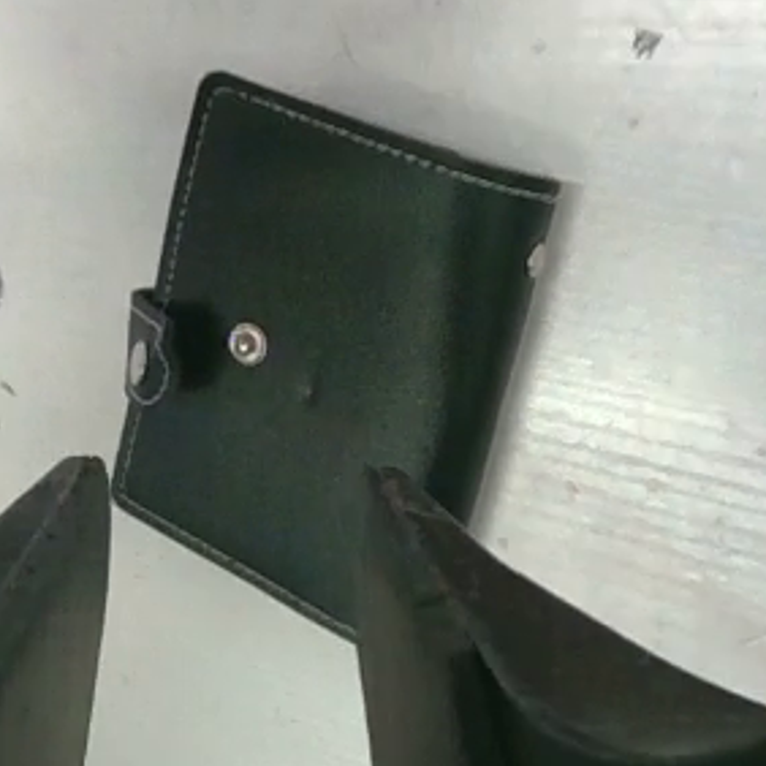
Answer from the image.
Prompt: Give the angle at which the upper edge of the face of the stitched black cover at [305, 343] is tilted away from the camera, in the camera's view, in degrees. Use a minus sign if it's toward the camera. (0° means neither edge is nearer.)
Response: -12

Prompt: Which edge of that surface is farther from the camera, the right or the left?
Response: left

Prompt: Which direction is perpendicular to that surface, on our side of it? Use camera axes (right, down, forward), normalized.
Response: (-0.44, 0.21, -0.87)

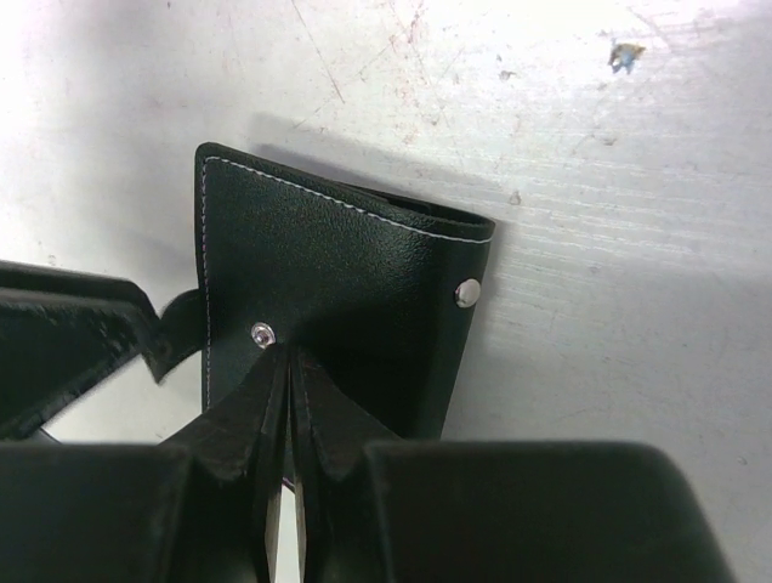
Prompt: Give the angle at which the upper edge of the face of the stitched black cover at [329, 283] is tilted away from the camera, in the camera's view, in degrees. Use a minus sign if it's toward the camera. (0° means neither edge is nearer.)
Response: -22

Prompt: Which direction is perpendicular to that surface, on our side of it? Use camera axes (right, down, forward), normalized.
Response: (-0.46, 0.33, -0.82)

